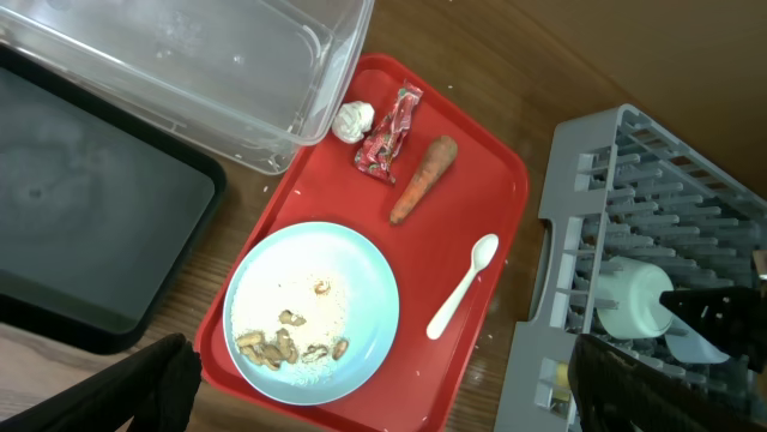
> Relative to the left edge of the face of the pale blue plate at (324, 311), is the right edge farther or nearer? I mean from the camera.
Farther.
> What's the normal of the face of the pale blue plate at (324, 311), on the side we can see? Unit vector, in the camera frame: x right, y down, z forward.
[0.43, -0.10, -0.90]
